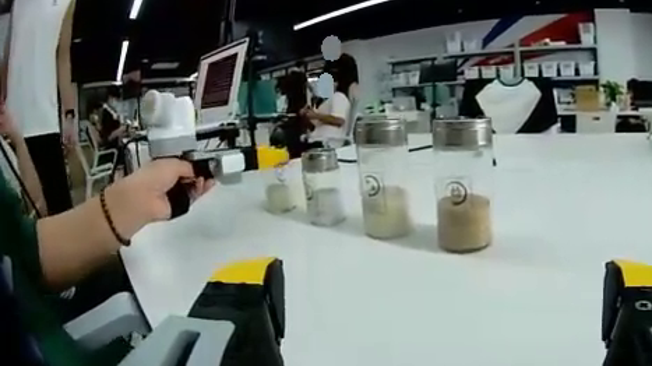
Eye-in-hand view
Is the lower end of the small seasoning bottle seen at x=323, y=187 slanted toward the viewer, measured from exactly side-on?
No
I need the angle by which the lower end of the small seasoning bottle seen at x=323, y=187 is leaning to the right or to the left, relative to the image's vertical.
Right by 8 degrees
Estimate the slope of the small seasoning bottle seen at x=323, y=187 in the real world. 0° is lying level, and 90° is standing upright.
90 degrees
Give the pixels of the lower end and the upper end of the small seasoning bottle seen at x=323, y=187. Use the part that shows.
x=329, y=226 and x=318, y=149
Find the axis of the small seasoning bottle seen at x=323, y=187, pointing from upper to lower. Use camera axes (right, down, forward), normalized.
(0.11, 0.96, 0.24)
